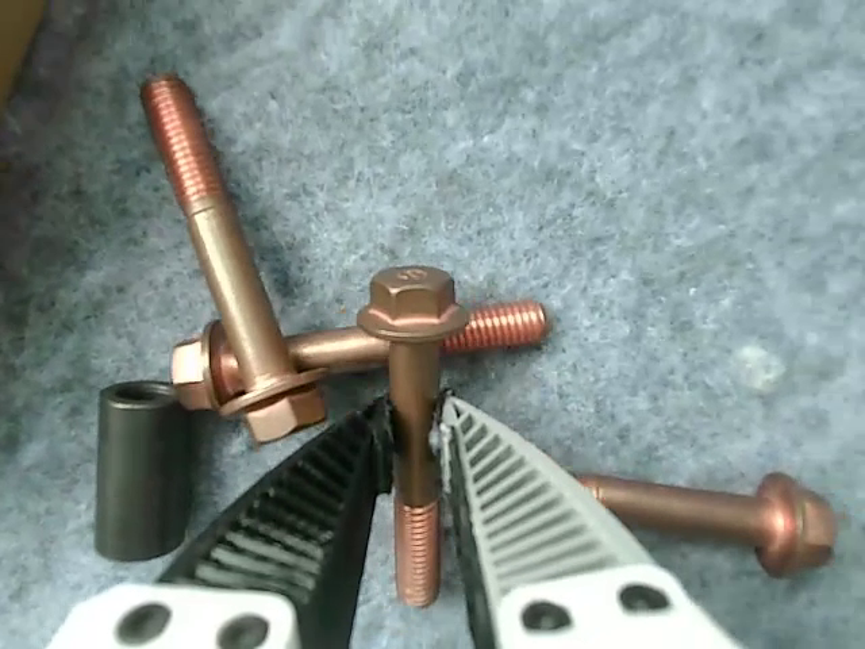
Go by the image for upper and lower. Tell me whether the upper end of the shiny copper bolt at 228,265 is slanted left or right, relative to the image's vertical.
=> left
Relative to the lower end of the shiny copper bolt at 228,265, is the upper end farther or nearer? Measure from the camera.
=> farther
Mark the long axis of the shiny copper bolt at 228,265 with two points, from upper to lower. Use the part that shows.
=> 158,76 and 289,433
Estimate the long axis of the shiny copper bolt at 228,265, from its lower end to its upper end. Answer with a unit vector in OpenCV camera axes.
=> [-0.38, -0.92, 0.14]
